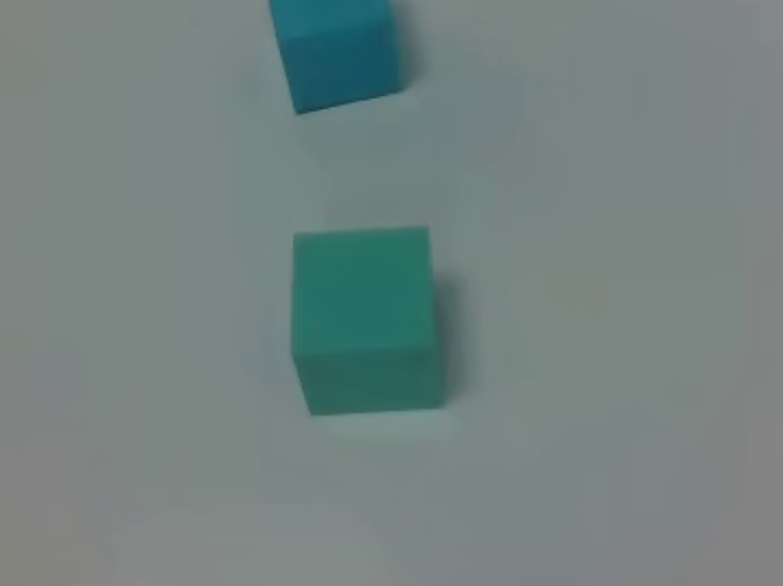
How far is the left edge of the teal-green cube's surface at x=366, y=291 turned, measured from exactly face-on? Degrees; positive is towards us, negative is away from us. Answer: -6
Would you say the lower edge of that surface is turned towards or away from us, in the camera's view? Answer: towards us
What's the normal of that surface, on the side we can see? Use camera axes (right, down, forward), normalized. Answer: [-0.08, -0.53, -0.85]
